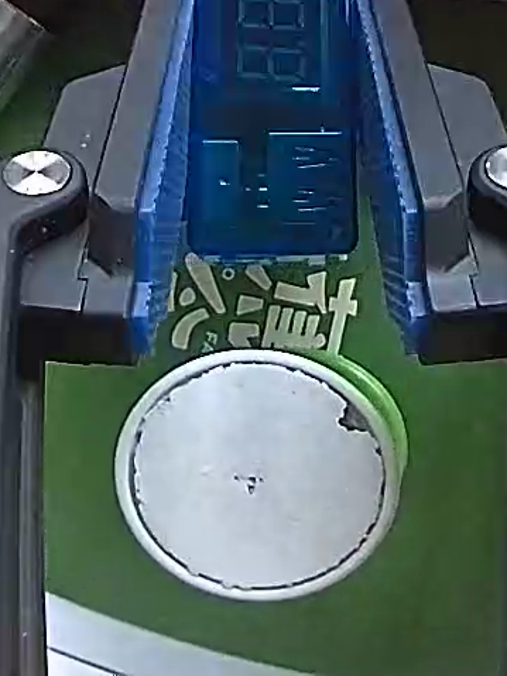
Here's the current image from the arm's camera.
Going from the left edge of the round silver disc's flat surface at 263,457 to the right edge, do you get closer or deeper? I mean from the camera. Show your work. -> Normal (right, down, forward): (-0.20, 0.02, -0.98)
Result: Closer
